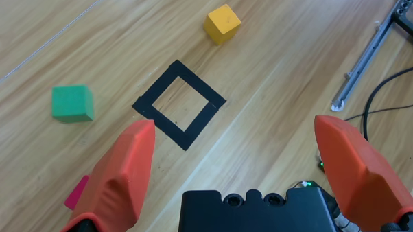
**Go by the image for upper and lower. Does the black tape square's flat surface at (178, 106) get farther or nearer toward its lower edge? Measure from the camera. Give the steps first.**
Normal (right, down, forward): (0.16, -0.22, -0.96)
Result: nearer

